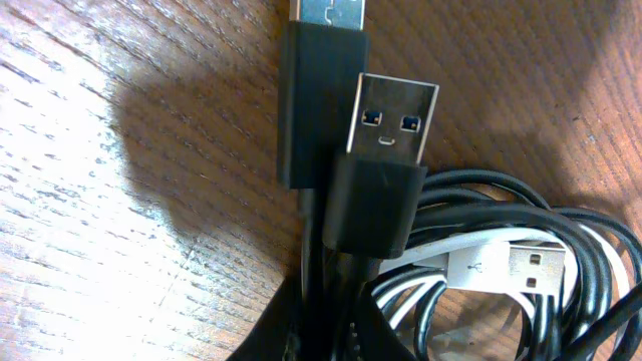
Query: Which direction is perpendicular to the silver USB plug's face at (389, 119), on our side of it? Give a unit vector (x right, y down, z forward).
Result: x=0.00, y=0.29, z=-0.96
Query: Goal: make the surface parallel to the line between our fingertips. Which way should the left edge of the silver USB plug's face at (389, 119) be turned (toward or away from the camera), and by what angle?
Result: Turn it 1 degree away from the camera.
